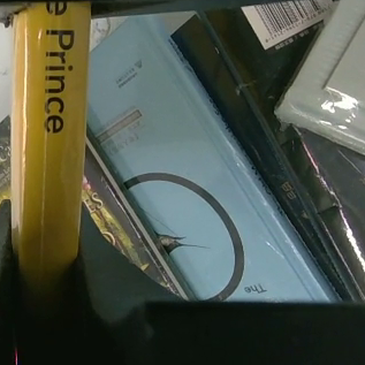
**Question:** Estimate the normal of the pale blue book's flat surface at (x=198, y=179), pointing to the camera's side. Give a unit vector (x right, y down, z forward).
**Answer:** [-0.36, 0.32, -0.88]

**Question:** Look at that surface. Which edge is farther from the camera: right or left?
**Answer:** Left

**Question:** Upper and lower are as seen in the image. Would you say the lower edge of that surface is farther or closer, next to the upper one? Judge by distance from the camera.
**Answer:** Farther

